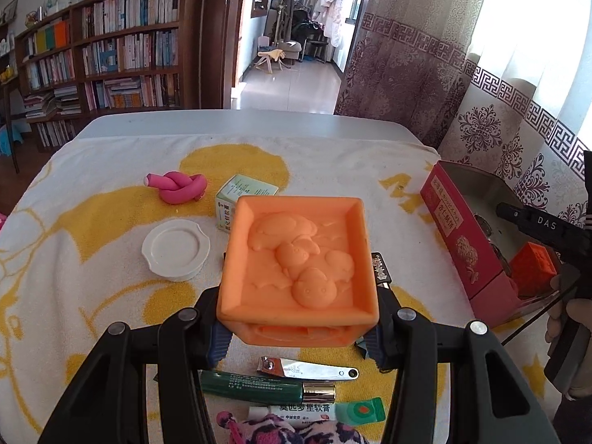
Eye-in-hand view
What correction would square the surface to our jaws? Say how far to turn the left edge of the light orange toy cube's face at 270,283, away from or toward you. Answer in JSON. {"turn": "none", "degrees": 0}
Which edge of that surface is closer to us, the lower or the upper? Lower
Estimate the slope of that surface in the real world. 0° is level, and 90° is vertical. 10 deg
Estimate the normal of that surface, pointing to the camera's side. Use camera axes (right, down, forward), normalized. x=0.01, y=-0.60, z=-0.80
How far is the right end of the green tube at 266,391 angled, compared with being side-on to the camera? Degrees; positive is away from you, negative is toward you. 2
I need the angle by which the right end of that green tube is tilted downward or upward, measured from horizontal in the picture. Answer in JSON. {"direction": "down", "degrees": 6}
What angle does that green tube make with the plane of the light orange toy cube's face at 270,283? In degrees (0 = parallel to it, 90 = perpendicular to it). 7 deg
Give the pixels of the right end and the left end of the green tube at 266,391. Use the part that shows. 335,394 and 198,378
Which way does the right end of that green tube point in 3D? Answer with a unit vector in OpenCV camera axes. x=0.99, y=0.14, z=0.08
